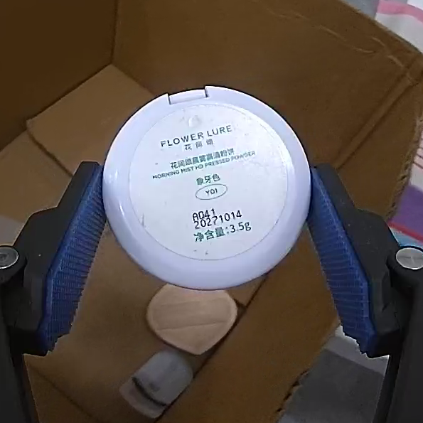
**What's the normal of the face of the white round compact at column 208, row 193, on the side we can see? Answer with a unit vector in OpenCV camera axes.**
[0.03, -0.09, -1.00]

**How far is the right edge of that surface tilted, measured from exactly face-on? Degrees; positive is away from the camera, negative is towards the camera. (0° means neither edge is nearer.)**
1

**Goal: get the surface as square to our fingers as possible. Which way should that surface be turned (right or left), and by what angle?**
0°

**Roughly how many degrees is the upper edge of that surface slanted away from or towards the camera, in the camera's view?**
8° away from the camera

